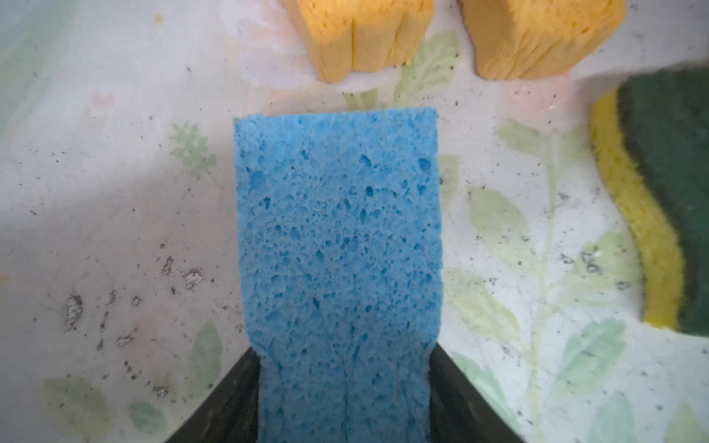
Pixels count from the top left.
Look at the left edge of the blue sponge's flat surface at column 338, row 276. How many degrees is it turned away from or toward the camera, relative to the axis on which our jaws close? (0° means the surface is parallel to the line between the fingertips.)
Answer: Away by 2°.
